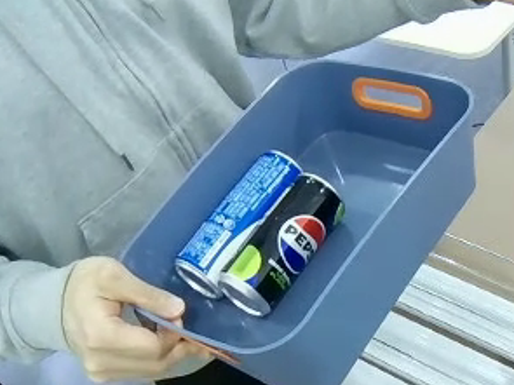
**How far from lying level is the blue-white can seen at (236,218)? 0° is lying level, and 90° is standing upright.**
2°.

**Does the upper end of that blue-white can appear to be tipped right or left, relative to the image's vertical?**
Right.

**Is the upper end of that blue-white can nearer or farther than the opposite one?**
Farther.

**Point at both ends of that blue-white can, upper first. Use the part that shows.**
(288,156) and (187,283)

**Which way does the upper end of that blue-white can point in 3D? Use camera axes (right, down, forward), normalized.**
x=0.58, y=-0.72, z=0.39

